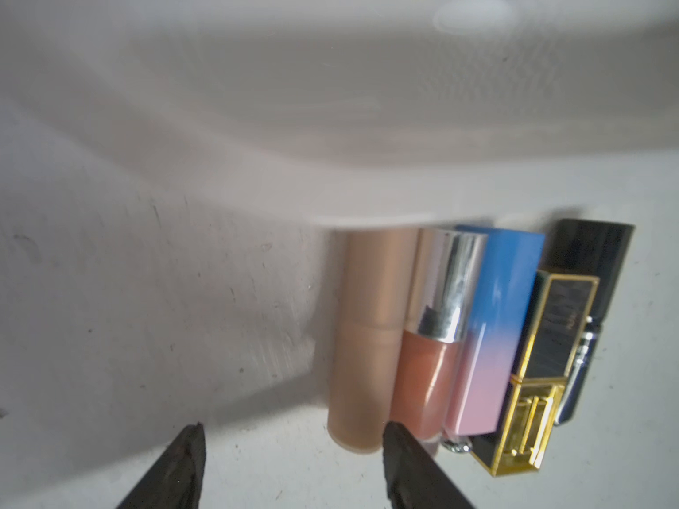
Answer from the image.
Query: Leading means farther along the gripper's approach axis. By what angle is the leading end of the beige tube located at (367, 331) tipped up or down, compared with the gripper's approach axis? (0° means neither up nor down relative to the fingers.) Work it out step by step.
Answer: Ends: upper (384, 222); lower (349, 451)
Axis, lower to upper (right, down, forward): (0.14, -0.98, -0.11)
Fingers: (-0.18, -0.43, 0.89)
Result: Up by 73°.
